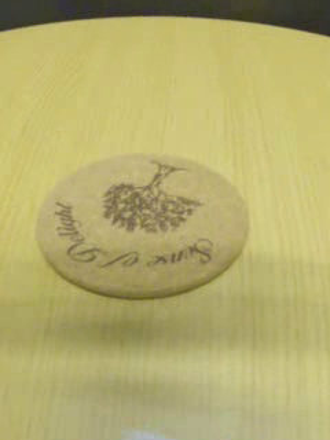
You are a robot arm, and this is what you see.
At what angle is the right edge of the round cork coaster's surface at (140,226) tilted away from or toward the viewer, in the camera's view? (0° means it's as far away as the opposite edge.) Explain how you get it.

Normal (right, down, forward): (0.00, -0.69, -0.73)
Result: Toward by 3°

